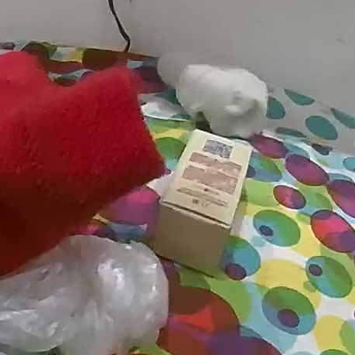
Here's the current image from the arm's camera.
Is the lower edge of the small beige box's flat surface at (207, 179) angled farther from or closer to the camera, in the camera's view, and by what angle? 53 degrees closer to the camera
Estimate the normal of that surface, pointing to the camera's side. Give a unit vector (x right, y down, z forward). x=0.16, y=-0.78, z=-0.60
